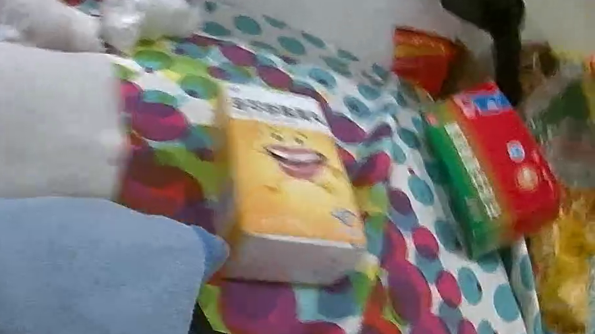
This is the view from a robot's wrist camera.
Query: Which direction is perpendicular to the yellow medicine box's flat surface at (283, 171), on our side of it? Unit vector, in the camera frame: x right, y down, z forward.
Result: (0.38, -0.68, -0.62)
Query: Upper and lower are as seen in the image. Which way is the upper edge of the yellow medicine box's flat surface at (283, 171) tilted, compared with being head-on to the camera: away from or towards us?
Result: away
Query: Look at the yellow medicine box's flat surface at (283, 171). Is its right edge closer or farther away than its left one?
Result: farther away
